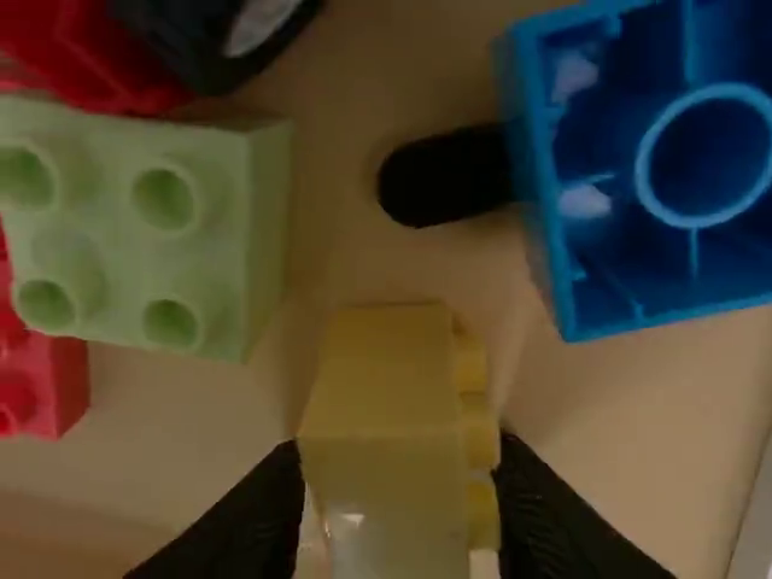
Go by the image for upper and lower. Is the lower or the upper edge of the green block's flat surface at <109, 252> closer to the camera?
The upper edge

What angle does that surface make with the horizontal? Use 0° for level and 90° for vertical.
5°

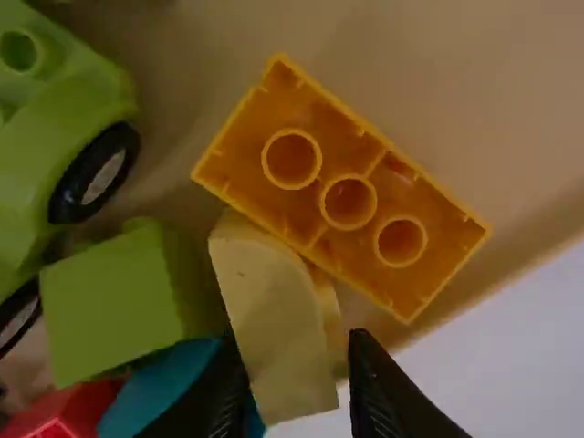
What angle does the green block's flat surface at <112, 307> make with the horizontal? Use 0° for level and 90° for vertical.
29°

